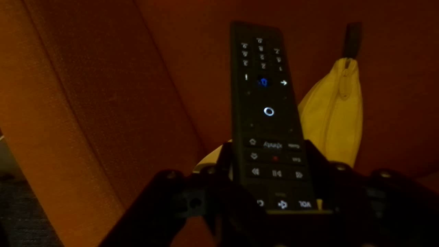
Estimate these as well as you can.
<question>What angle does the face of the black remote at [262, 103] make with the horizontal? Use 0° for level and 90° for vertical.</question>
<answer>43°.</answer>
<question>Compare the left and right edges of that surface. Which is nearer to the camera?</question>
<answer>The left edge.</answer>
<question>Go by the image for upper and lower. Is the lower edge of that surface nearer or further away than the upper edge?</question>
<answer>Nearer.</answer>
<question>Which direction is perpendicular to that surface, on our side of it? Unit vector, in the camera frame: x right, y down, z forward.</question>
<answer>(0.11, -0.48, -0.87)</answer>
